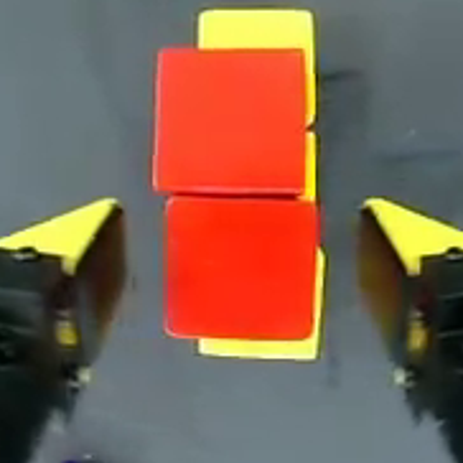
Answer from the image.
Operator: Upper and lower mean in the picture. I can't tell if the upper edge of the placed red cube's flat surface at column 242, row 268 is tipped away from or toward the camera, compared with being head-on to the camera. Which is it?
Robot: Toward
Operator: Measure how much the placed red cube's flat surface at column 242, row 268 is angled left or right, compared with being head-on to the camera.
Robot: Left by 2 degrees
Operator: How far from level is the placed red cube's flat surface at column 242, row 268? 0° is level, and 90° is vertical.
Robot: 3 degrees
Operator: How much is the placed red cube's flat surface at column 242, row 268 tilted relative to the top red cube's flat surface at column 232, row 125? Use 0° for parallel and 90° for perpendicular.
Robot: 3 degrees
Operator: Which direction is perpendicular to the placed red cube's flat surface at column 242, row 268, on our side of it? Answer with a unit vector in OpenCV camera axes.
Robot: x=-0.05, y=0.16, z=-0.99
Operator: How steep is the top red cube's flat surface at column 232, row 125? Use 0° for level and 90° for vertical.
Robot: 1 degree
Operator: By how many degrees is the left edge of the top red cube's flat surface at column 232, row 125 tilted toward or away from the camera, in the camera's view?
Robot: Away by 2 degrees
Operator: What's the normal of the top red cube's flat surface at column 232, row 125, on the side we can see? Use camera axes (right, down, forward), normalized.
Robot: x=-0.04, y=0.12, z=-0.99
